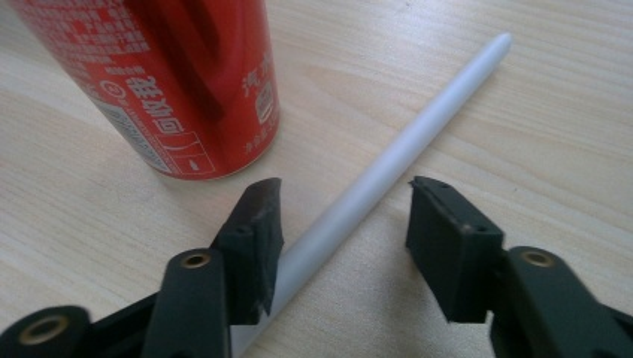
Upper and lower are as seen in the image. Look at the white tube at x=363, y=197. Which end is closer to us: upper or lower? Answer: lower
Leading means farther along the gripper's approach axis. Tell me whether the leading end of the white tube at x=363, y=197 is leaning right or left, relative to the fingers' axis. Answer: right
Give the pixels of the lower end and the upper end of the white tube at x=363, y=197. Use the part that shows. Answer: x=227, y=349 and x=508, y=33
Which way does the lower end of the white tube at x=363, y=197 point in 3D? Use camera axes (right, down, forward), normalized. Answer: x=-0.66, y=0.67, z=-0.33
